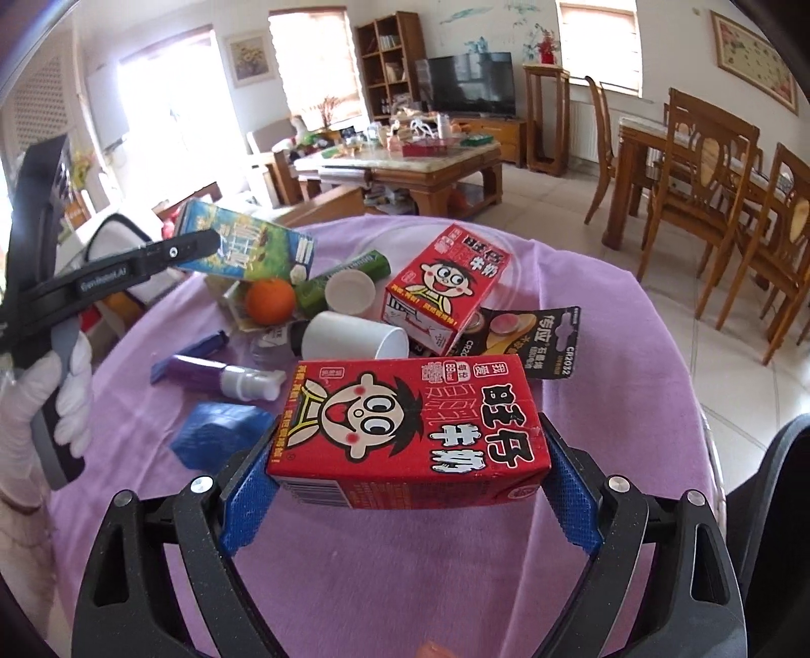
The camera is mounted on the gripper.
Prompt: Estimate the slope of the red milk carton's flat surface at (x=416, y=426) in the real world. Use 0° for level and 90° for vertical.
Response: 6°

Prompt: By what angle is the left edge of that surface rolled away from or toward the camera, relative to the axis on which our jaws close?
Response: 3° away

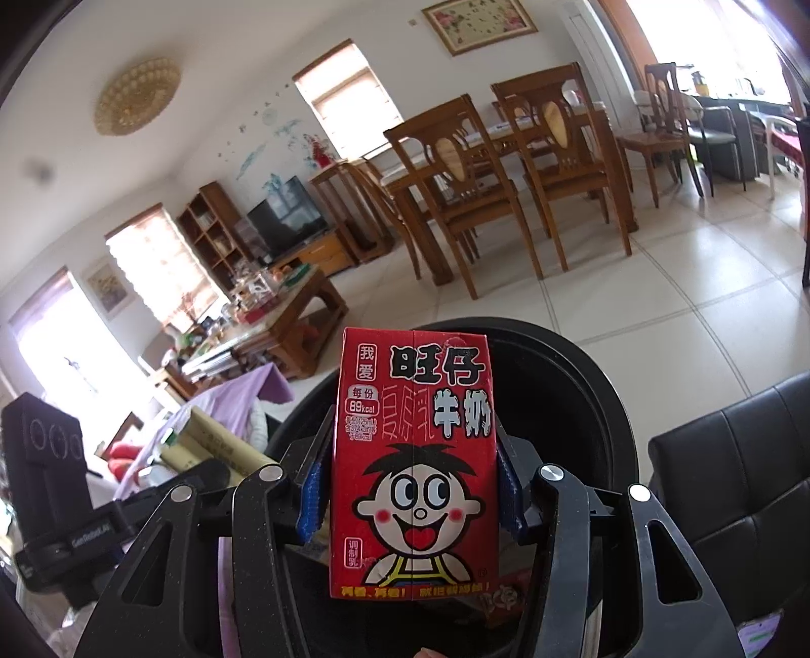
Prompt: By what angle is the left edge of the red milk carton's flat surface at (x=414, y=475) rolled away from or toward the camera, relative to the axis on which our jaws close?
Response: 0°

